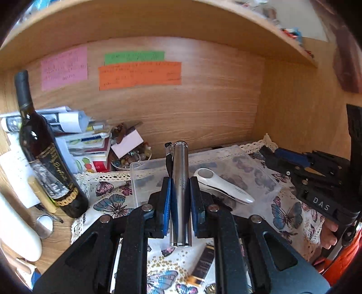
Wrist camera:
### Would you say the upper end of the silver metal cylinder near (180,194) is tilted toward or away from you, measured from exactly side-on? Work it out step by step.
Ends: upper (181,140); lower (180,246)
Axis, lower to upper (right, down, forward): [0.01, -0.74, 0.68]
Result: Away.

